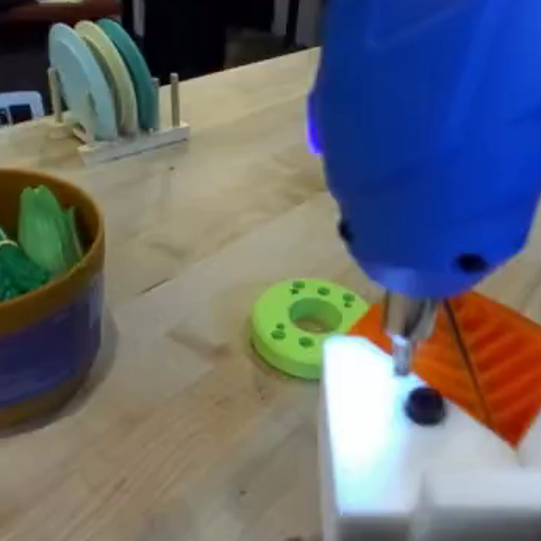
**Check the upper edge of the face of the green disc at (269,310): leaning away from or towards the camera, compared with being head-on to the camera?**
away from the camera

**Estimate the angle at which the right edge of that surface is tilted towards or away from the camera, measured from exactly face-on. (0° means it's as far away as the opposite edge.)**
away from the camera by 6°

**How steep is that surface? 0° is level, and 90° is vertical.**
1°

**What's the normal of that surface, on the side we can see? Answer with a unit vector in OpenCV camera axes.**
x=0.07, y=-0.78, z=-0.62

